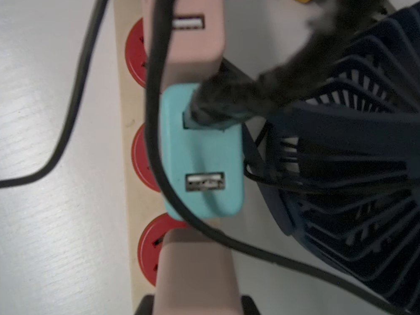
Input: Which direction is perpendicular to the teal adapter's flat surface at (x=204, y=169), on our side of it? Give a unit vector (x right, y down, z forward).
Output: [0.12, 0.13, -0.98]
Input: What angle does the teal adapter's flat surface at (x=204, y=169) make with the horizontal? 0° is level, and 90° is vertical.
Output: 5°
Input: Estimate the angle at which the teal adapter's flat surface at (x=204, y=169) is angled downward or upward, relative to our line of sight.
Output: 10° down
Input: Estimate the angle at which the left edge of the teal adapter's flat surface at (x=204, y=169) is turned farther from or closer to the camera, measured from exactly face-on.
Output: 6° closer
